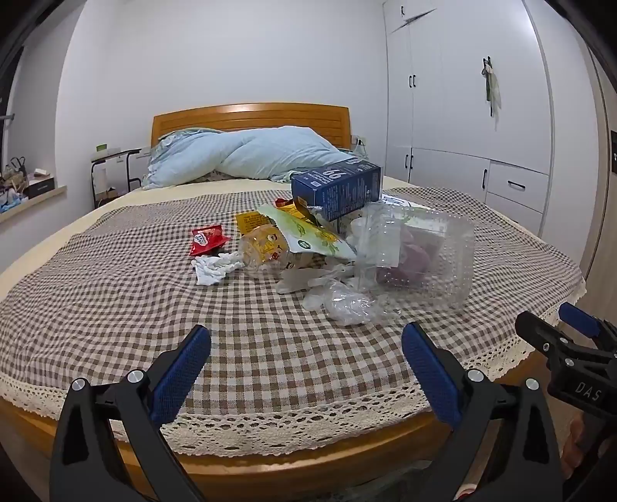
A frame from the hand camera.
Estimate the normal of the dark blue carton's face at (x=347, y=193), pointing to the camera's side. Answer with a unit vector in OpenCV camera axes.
(0.67, 0.22, -0.71)
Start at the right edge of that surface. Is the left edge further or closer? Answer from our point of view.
Closer
